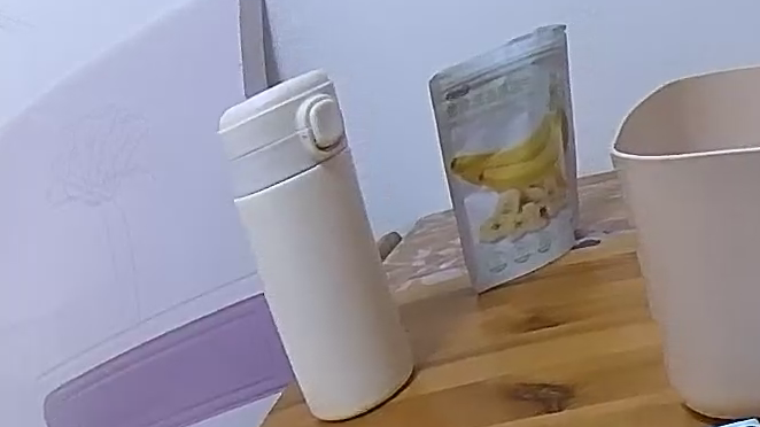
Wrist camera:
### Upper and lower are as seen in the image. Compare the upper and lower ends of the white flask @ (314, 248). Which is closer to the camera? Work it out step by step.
Ends: upper (283, 81); lower (360, 413)
Axis, lower to upper (right, down, forward): (-0.25, -0.94, -0.25)
Result: The upper end.

